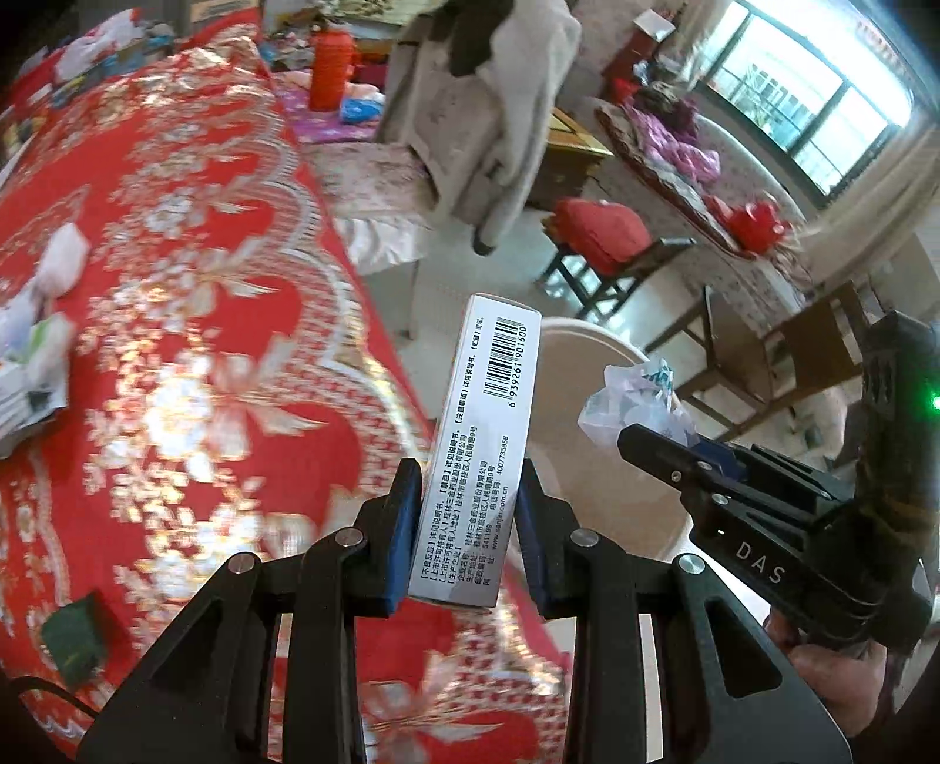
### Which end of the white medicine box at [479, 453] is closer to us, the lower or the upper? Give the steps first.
Ends: upper [506, 298]; lower [449, 605]
Axis, lower to upper (right, down, forward): (0.18, -0.91, 0.38)
Result: lower

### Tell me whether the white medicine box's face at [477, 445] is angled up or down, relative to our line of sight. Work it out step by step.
Normal (right, down, forward): (0.16, -0.35, -0.92)
Result: up

